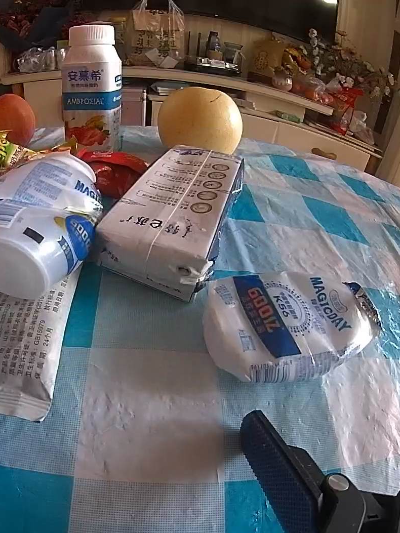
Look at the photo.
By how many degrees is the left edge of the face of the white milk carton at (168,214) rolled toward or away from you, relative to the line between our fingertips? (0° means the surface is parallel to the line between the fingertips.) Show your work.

Normal (right, down, forward): (0.14, -0.74, -0.66)
Line between the fingertips: (0.96, 0.03, 0.27)
Result: away by 4°

